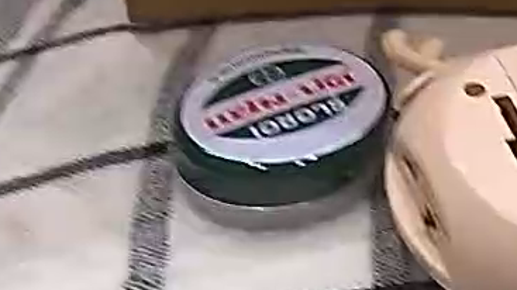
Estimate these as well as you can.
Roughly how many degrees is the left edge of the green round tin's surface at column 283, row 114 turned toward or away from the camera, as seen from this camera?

4° away from the camera

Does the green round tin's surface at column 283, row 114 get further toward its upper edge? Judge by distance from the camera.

yes

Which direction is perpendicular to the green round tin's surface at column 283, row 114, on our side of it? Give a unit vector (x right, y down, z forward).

(-0.07, -0.74, -0.67)

